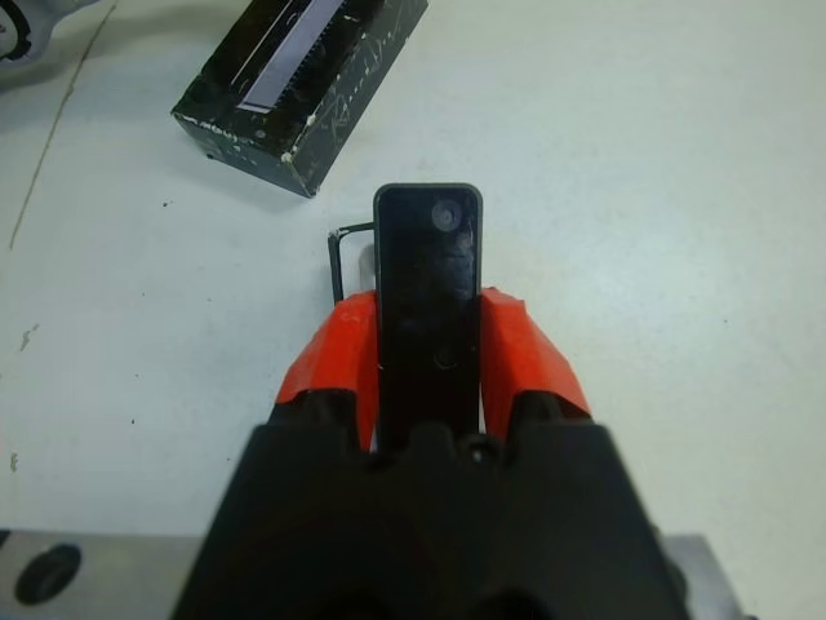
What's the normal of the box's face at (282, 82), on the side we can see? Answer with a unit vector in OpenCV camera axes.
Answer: (-0.09, -0.29, -0.95)
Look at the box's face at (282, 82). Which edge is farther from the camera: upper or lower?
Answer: The upper edge.
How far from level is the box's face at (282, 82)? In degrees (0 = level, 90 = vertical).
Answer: 1°.
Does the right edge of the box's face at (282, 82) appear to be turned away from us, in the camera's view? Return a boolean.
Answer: False
